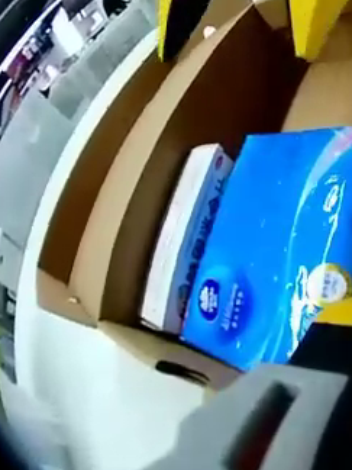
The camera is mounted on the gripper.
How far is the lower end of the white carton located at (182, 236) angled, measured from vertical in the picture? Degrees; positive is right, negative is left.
-17
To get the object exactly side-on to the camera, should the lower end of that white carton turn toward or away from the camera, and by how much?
Turn it away from the camera by 11 degrees.
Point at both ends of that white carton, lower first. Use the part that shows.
(160, 331) and (217, 144)
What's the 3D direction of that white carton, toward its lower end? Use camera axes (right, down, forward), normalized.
(-0.35, 0.92, -0.17)
